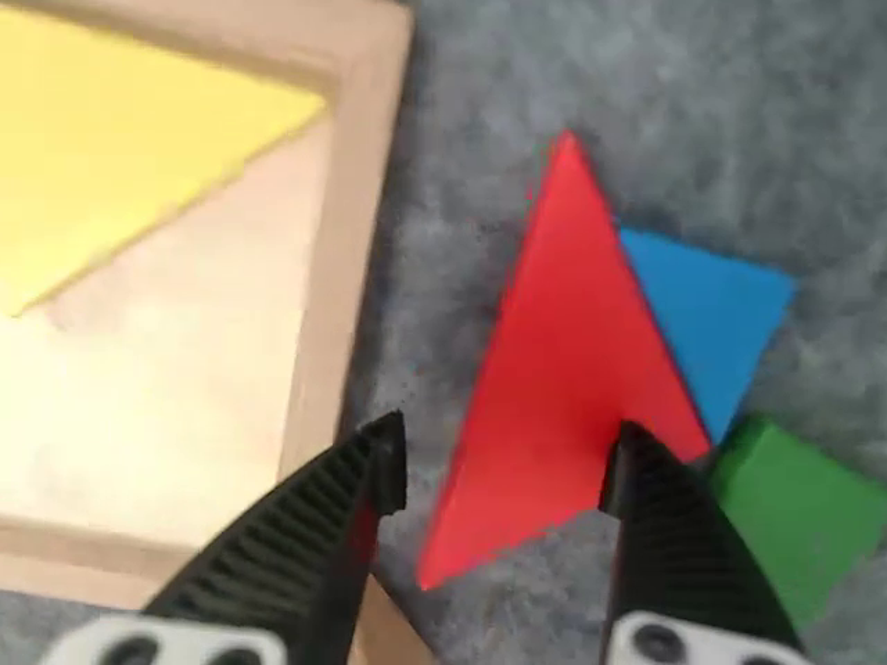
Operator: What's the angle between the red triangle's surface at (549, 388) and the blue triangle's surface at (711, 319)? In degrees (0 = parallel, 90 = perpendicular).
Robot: 2 degrees.
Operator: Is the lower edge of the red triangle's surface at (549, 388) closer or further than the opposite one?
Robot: Further.
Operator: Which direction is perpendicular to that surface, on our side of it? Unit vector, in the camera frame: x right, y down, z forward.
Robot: [0.04, 0.33, -0.94]
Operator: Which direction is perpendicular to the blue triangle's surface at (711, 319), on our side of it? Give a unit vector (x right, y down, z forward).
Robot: [0.01, 0.33, -0.94]
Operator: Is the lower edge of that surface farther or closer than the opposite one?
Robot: Farther.
